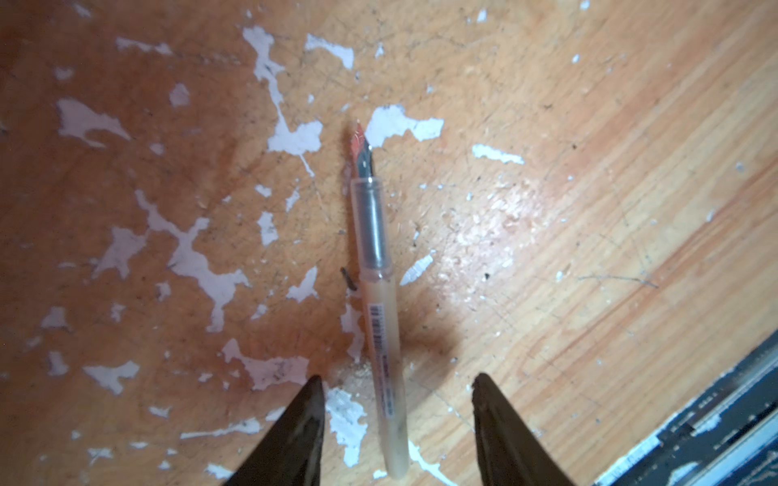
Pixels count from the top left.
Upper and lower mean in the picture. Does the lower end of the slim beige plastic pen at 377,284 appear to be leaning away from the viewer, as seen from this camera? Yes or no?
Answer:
yes
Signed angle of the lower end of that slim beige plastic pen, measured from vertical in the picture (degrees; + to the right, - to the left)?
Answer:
6
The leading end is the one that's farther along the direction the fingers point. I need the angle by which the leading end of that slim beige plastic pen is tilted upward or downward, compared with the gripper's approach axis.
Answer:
upward by 74 degrees
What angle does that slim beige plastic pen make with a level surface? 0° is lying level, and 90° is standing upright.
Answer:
3 degrees
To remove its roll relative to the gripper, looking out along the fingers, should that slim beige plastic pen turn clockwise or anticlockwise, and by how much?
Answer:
turn it clockwise by 6 degrees
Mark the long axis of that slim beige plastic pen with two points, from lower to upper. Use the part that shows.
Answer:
399,478 and 359,123
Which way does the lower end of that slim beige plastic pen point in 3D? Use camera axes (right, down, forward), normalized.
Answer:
x=0.11, y=0.97, z=0.21
